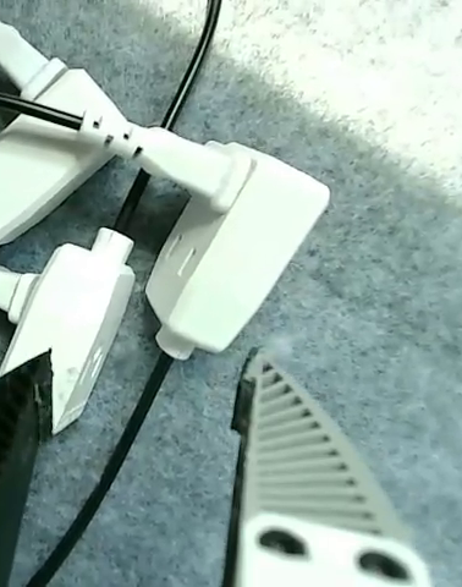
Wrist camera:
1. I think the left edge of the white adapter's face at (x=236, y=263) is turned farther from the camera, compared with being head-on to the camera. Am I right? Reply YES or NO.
NO
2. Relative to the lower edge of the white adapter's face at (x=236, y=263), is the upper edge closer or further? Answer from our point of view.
Closer
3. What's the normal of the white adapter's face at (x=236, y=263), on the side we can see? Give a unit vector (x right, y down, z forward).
(0.22, 0.34, -0.91)
